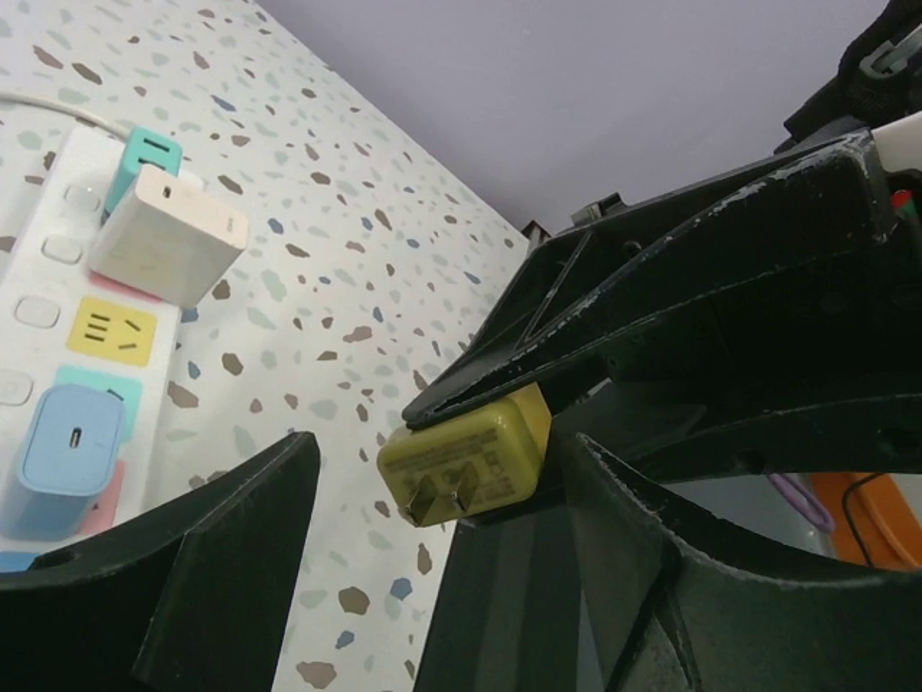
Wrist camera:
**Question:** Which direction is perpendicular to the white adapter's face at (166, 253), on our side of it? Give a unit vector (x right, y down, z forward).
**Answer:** x=0.15, y=0.78, z=-0.61

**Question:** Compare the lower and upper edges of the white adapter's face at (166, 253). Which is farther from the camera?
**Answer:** lower

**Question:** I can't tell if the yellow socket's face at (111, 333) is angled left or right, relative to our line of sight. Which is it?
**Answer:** right

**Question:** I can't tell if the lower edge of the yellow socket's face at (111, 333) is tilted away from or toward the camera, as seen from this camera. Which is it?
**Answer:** toward

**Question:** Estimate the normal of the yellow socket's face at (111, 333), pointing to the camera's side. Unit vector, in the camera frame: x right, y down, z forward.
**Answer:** x=0.61, y=-0.55, z=-0.57

